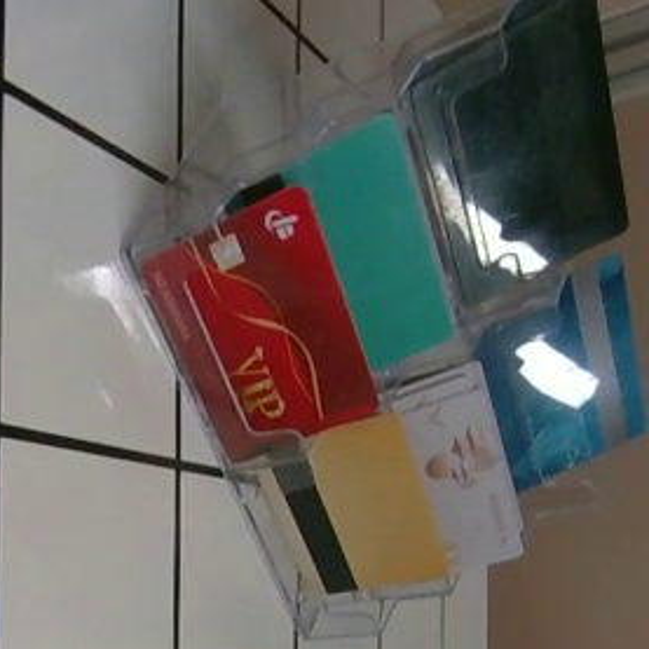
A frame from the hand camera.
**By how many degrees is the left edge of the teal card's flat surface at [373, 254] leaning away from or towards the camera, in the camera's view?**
30 degrees towards.

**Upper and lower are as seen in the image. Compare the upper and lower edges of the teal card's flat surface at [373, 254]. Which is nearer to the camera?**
Upper.

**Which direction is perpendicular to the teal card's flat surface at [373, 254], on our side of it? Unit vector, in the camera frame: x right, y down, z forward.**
x=0.45, y=0.29, z=-0.85

